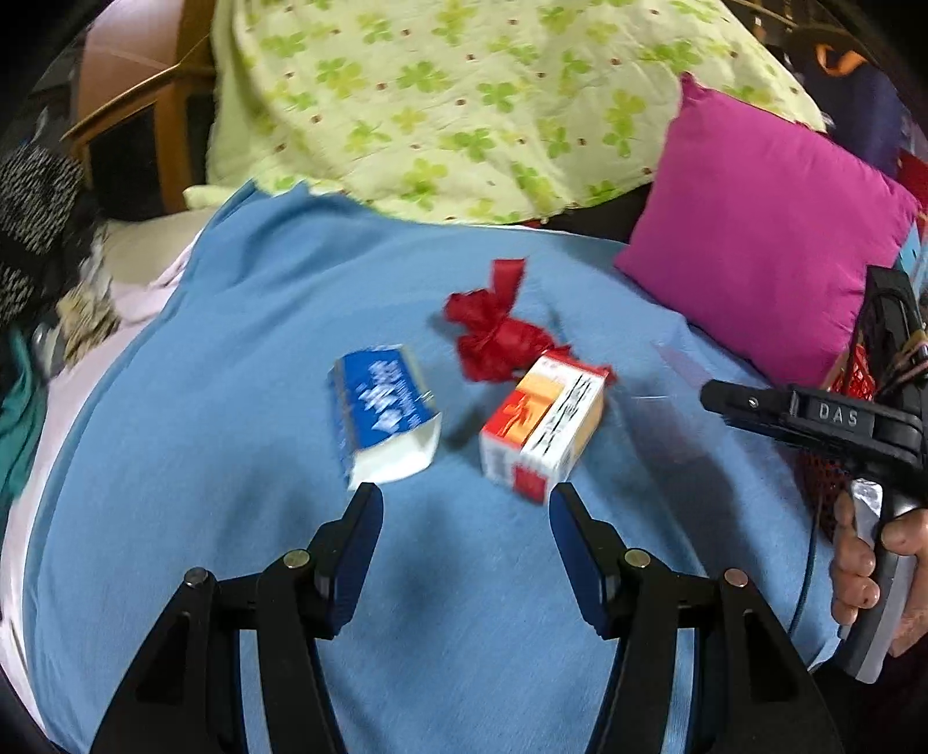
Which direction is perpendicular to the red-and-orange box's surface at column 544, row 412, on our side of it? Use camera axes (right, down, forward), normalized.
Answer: x=-0.07, y=-0.72, z=-0.70
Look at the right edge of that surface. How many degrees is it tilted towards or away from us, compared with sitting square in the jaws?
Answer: 5° towards
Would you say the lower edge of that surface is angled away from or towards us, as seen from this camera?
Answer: Towards
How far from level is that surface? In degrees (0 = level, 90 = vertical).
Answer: 10°
